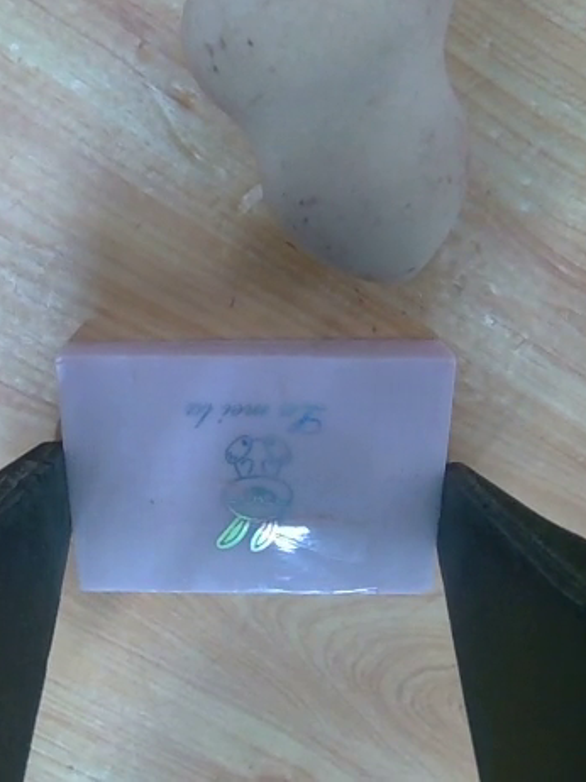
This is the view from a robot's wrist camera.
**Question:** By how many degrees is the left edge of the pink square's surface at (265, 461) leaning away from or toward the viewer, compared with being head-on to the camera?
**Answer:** 1° toward.

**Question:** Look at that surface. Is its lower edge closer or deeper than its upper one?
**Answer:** Deeper.

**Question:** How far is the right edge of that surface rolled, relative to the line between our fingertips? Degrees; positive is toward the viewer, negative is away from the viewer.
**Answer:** -1

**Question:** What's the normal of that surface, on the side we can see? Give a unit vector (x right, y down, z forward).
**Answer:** (0.04, 0.30, -0.95)

